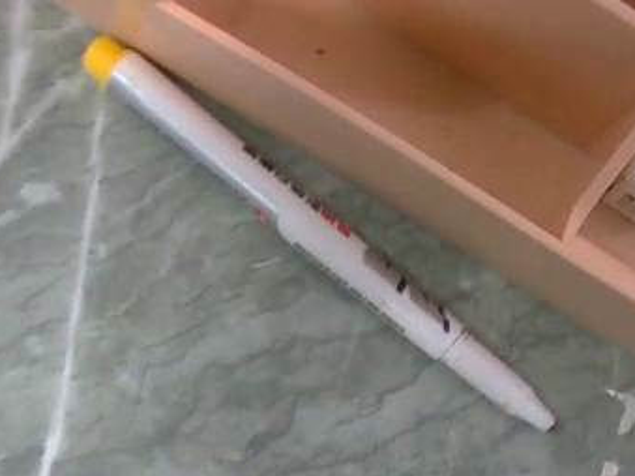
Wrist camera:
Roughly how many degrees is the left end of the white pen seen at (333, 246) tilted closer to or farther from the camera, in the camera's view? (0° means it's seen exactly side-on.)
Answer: Farther by 6 deg.
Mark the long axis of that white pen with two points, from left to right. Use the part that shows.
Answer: (91, 42) and (548, 429)
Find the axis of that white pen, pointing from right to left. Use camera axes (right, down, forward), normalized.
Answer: [-0.77, -0.63, 0.11]
